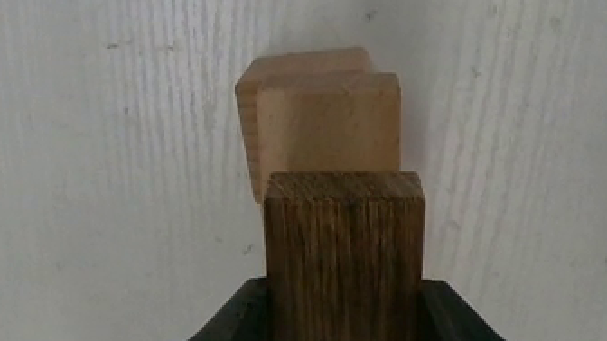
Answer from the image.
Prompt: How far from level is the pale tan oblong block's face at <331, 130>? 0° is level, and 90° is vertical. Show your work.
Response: Normal (right, down, forward): [-0.14, -0.03, -0.99]
Up: [-0.08, 0.33, -0.94]
Result: 21°

